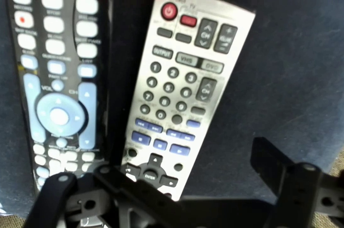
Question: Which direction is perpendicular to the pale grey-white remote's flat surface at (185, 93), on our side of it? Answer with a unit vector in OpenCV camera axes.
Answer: [0.05, 0.43, -0.90]

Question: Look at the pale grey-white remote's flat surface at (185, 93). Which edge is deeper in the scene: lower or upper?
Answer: Lower

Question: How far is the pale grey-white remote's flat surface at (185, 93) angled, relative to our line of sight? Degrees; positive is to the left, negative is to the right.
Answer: -7

